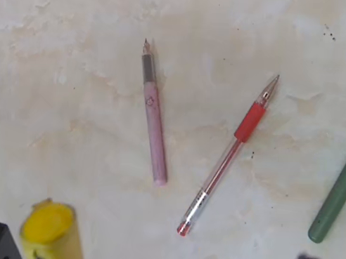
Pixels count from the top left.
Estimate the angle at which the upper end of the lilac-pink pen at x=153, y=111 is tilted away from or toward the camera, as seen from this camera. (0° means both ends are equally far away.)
16 deg away
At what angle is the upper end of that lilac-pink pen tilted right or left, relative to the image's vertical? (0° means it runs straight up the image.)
6 deg left
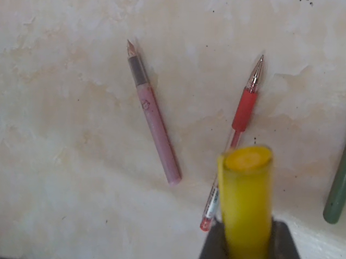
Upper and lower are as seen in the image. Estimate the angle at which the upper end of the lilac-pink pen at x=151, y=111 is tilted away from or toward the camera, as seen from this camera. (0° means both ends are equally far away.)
10 deg away
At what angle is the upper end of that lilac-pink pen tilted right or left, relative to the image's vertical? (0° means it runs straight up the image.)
19 deg left
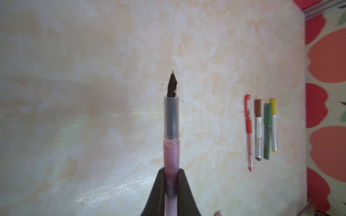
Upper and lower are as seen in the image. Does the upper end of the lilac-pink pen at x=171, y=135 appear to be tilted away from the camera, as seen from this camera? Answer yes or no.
no
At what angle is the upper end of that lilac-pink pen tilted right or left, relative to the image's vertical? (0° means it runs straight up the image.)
0 deg
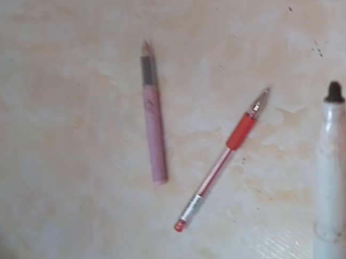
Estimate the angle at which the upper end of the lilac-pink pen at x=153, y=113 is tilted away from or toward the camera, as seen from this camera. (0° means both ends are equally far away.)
12 deg away
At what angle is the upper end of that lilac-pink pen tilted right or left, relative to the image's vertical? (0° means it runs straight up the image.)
6 deg left
